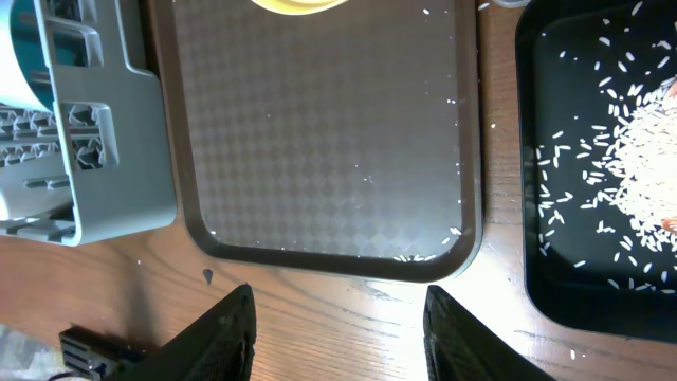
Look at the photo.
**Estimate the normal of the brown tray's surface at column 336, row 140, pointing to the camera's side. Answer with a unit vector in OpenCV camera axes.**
[-0.46, 0.17, -0.87]

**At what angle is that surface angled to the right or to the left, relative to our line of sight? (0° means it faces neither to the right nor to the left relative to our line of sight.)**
28 degrees to the left

